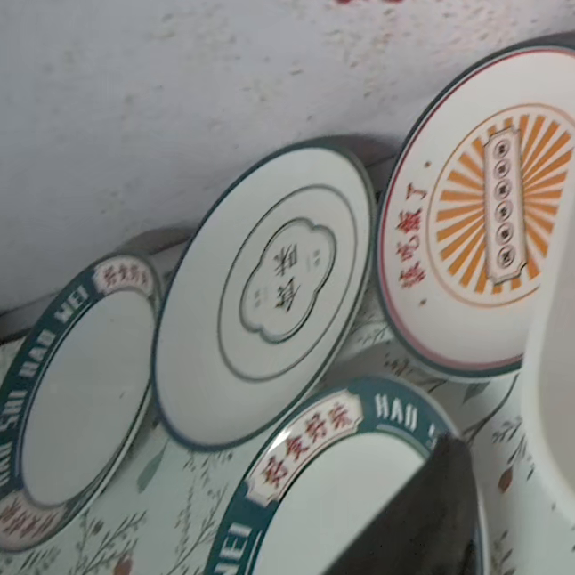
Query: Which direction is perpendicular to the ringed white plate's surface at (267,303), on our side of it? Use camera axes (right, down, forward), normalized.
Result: x=-0.77, y=-0.26, z=-0.58
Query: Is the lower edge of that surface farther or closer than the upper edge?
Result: closer
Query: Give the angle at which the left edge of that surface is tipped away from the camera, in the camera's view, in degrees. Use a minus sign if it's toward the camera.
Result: 54
